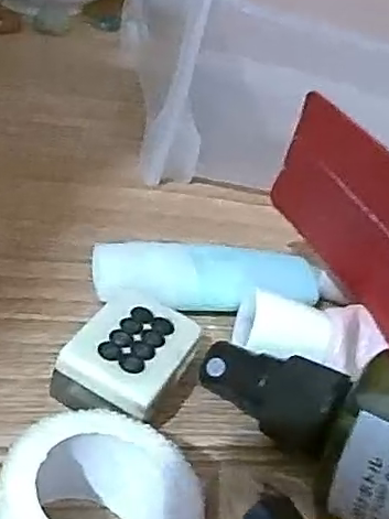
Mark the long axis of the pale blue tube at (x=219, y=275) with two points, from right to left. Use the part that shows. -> (x=346, y=281) and (x=91, y=271)
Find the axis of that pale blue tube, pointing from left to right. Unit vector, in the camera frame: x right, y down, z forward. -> x=0.90, y=0.04, z=0.43
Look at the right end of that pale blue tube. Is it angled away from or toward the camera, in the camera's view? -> away
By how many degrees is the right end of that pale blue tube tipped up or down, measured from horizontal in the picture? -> down by 2 degrees
